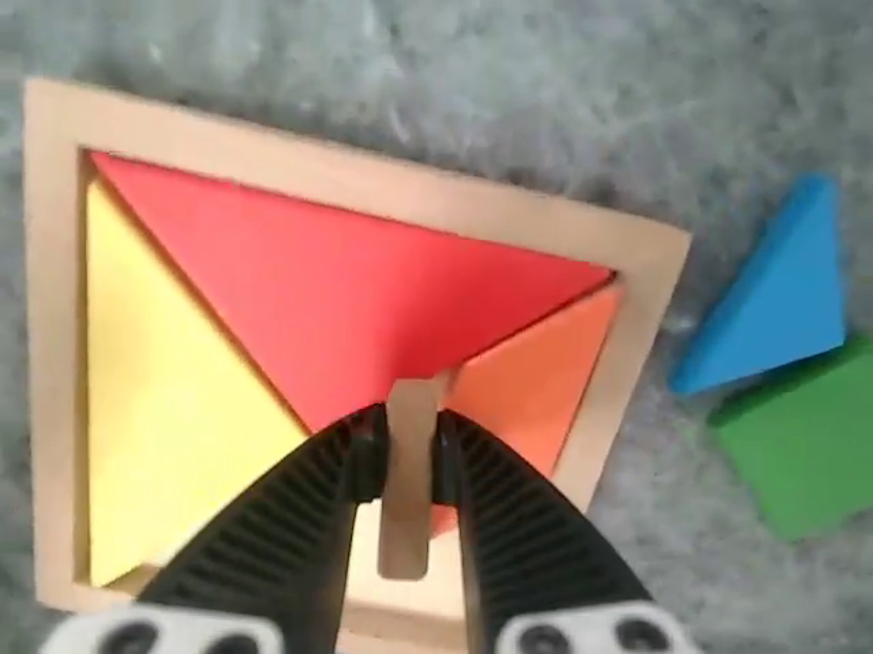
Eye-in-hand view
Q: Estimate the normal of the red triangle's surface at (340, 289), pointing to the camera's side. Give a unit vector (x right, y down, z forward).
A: [-0.06, 0.40, -0.91]
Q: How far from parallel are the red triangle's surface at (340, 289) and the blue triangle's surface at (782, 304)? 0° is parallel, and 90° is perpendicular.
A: 2°
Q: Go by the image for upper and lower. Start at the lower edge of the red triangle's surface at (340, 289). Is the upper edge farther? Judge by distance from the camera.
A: no
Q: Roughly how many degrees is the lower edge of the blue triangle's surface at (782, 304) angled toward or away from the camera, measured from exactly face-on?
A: away by 23°
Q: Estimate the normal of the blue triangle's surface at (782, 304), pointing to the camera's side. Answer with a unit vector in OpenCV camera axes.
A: [-0.04, 0.39, -0.92]
